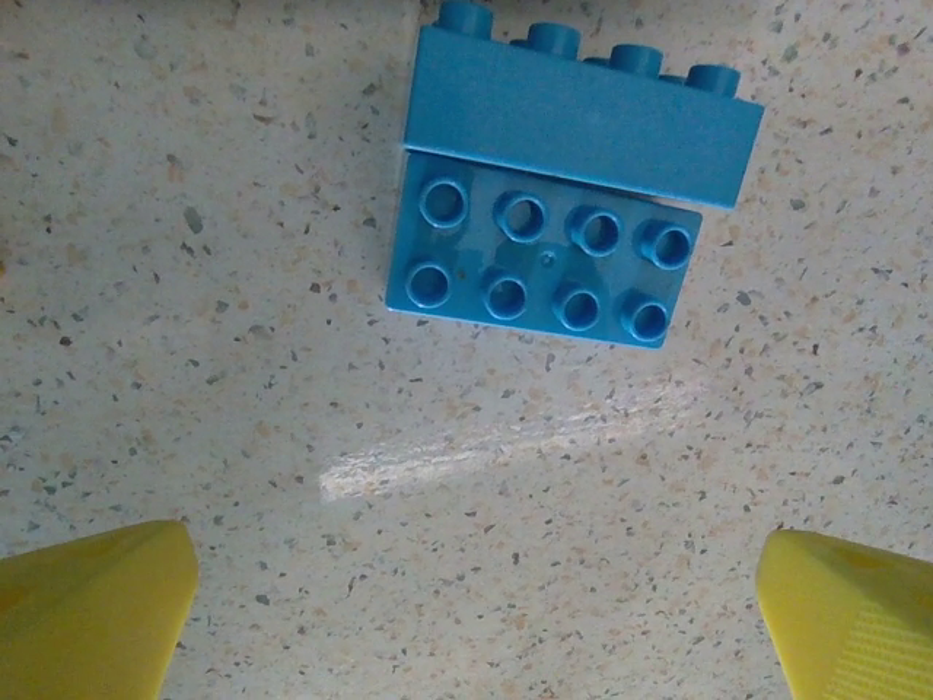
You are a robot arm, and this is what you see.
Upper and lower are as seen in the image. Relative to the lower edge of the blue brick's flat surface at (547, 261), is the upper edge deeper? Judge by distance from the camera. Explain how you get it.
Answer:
Normal (right, down, forward): x=0.16, y=0.34, z=-0.93
Result: no
